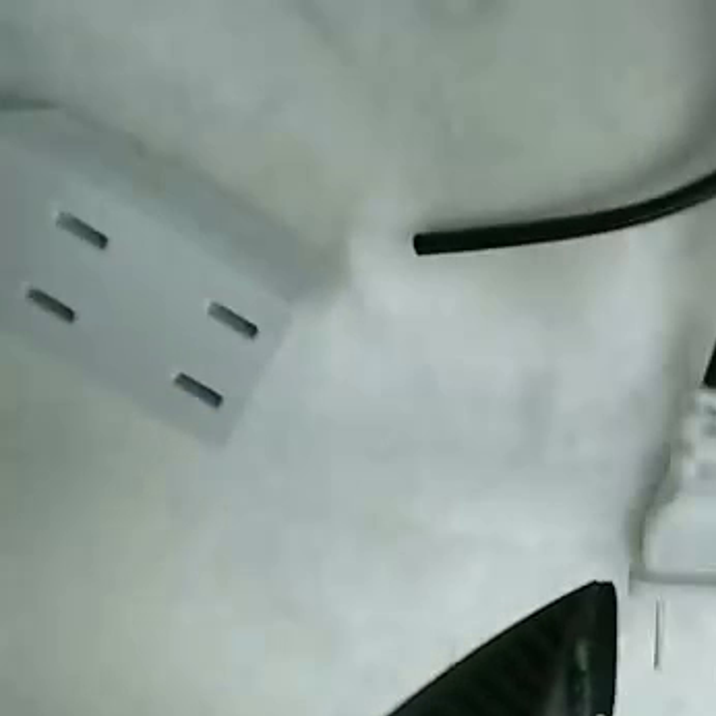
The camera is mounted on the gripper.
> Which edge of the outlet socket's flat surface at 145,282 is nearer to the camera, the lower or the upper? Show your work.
Normal (right, down, forward): [-0.24, 0.27, -0.93]
Result: the upper edge
